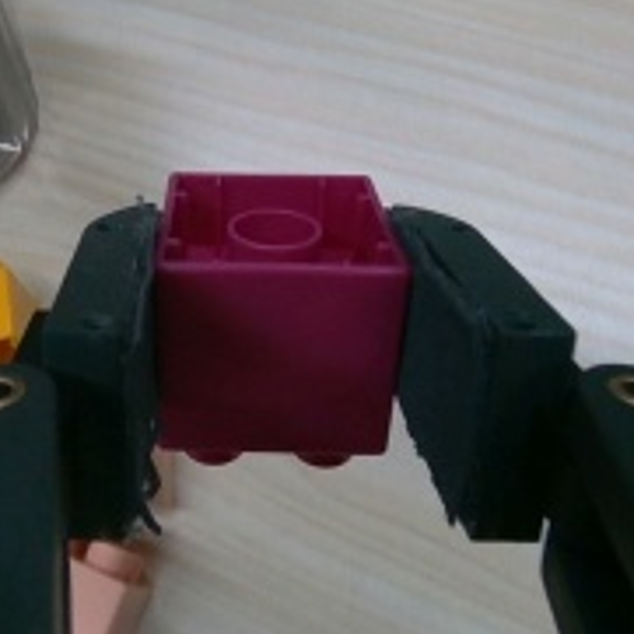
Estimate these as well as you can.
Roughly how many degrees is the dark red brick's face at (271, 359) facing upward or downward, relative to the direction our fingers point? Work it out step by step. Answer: Normal (right, down, forward): (0.07, 0.49, -0.87)
Fingers: (-0.13, -0.43, 0.89)
Result: down by 4°
